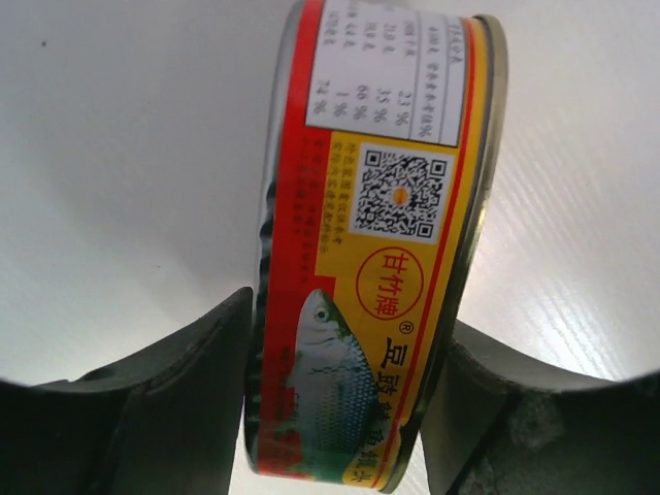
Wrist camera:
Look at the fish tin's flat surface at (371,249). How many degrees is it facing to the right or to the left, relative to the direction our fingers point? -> 2 degrees to the right
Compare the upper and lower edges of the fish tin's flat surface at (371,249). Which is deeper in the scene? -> The lower edge
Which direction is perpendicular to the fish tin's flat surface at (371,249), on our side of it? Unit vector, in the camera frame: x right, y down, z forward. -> x=0.02, y=0.33, z=-0.94
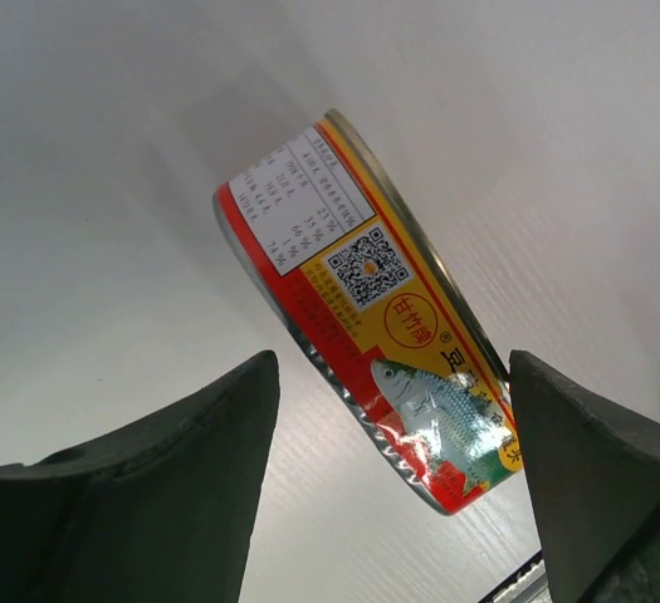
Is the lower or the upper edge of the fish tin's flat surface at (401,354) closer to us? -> The upper edge
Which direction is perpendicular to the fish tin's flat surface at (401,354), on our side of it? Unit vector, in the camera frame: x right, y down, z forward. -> x=0.03, y=0.20, z=-0.98
